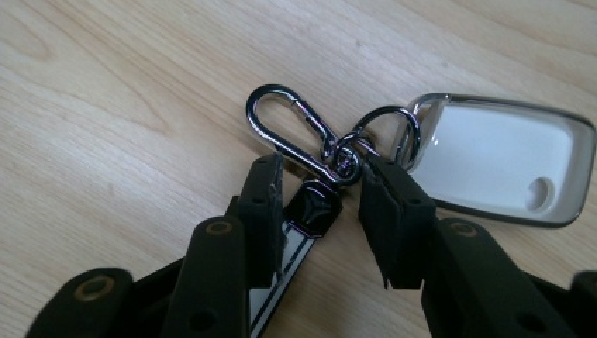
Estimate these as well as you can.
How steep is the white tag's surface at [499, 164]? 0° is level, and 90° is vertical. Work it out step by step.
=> Normal (right, down, forward): (0.01, 0.10, -0.99)
Up: (0.03, 0.05, -1.00)
Result: 3 degrees
